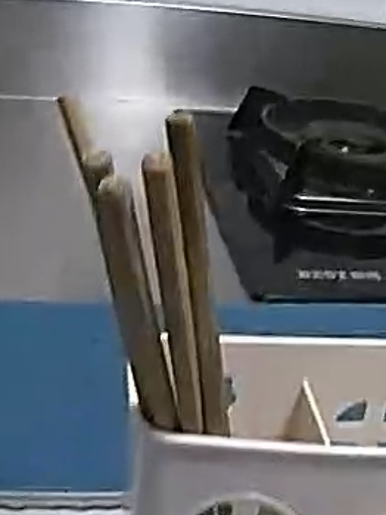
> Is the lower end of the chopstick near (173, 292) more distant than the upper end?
yep
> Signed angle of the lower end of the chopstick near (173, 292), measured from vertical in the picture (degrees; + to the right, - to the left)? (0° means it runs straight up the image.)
7
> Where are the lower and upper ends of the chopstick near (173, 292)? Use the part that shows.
(193, 432) and (156, 152)
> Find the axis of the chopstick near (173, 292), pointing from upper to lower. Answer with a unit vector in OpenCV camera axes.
[0.08, 0.77, 0.64]
